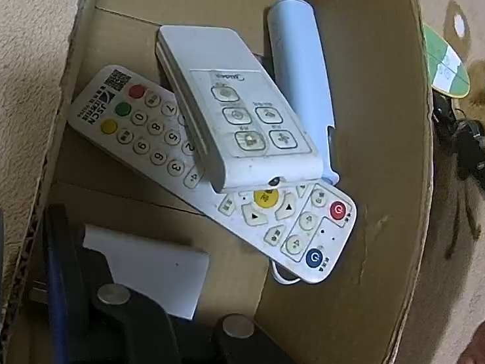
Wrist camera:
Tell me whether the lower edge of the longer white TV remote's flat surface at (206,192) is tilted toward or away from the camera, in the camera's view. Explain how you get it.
Normal (right, down, forward): x=0.14, y=-0.36, z=-0.92
Result: Toward the camera.
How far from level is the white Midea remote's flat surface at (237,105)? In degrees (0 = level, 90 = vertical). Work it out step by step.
Normal (right, down, forward): x=0.32, y=-0.62, z=-0.72
Up: x=0.45, y=-0.11, z=-0.89
Result: 32°.
